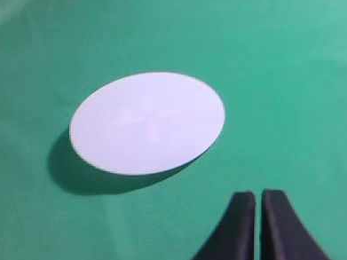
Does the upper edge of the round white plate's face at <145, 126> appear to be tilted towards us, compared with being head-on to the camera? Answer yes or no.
no

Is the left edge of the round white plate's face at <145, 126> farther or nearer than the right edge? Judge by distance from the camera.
farther

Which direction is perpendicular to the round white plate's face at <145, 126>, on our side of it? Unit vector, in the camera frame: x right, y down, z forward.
[-0.14, -0.71, -0.69]

